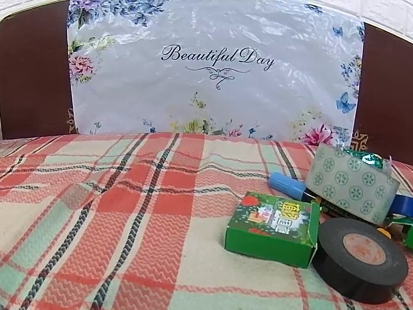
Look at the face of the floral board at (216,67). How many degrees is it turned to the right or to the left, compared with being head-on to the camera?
right by 2 deg

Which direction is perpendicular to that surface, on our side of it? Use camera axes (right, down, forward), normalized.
[0.00, 0.30, -0.96]

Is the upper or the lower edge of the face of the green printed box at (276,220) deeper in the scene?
upper

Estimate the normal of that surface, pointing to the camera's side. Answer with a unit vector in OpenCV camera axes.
[-0.01, -0.93, -0.36]

